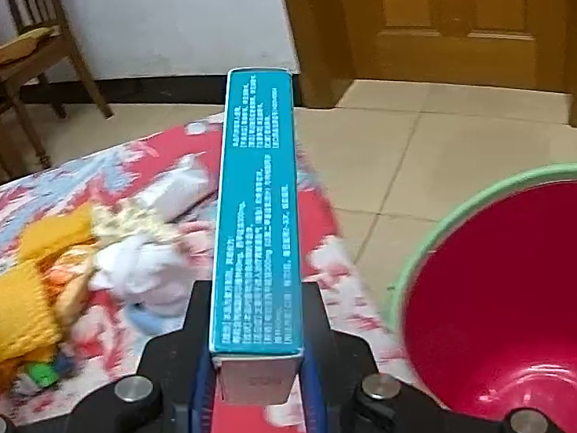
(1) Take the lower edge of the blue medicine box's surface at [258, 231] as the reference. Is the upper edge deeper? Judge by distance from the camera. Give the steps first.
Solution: Normal (right, down, forward): (0.06, -0.55, -0.84)
Result: Yes.
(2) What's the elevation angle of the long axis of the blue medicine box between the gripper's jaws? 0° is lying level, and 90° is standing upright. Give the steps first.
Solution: Ends: upper [259, 69]; lower [258, 404]
Axis, lower to upper (right, down, forward): (-0.03, -0.84, 0.54)
Up: (-0.19, -0.75, -0.63)
Result: 17°.
